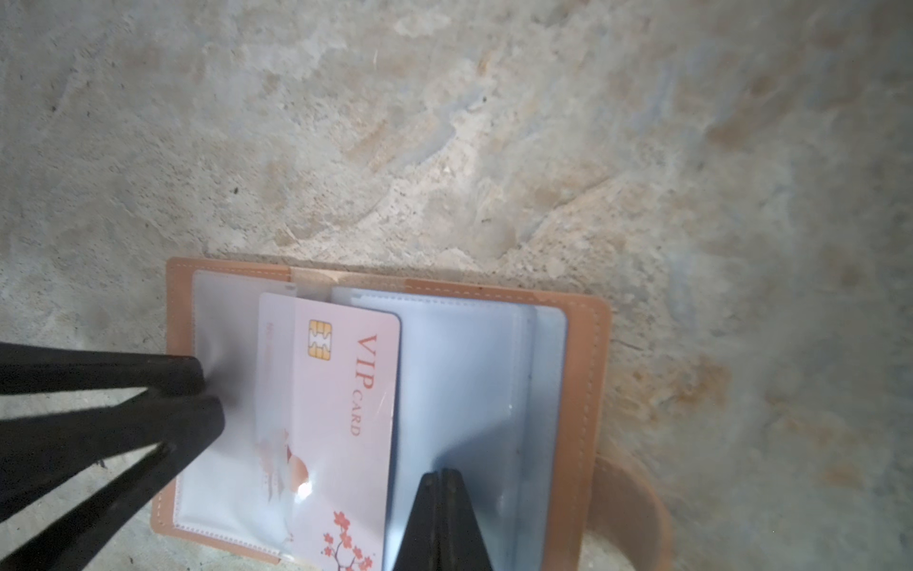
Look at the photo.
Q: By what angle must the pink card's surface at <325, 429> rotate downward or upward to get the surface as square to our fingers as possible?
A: Turn it 23° downward.
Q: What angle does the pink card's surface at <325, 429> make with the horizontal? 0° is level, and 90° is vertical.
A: 2°.
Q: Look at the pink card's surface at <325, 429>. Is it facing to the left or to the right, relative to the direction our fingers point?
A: To the left.
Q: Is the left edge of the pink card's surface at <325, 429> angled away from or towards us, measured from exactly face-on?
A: Away from us.
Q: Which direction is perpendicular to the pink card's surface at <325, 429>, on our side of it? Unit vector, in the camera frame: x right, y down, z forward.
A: [-0.27, 0.00, -0.96]
